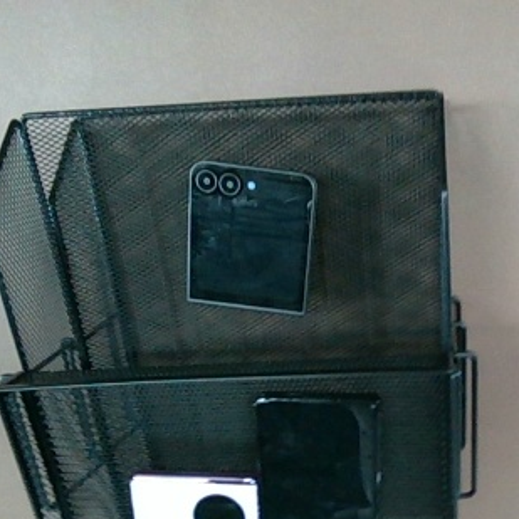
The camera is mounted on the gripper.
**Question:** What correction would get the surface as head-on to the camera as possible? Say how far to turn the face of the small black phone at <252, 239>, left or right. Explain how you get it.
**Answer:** Normal (right, down, forward): x=-0.21, y=0.23, z=-0.95
Result: turn it right by 13 degrees

